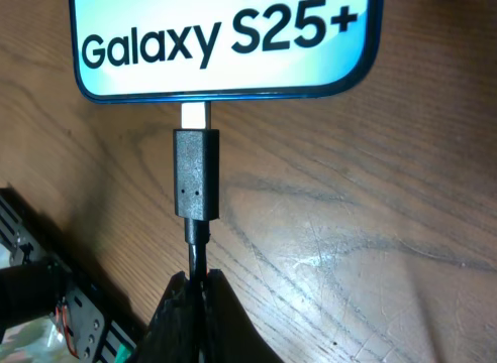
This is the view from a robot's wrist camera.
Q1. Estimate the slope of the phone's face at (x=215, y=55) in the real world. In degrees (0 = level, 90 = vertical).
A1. 18°

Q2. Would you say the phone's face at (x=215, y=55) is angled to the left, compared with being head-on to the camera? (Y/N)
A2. Y

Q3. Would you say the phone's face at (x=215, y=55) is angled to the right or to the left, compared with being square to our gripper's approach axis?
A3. To the left

